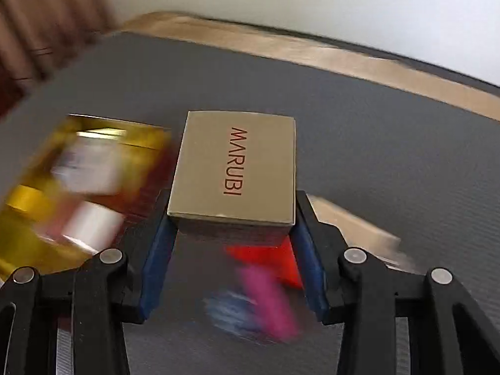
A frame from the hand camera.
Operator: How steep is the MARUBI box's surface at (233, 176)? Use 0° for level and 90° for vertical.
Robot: 9°
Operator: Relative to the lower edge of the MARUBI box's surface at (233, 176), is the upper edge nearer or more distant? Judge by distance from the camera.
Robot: more distant
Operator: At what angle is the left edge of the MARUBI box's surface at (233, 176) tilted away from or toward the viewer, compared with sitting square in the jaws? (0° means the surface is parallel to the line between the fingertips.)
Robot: 2° away
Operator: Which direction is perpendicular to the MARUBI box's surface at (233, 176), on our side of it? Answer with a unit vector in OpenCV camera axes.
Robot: (0.00, -0.45, -0.89)
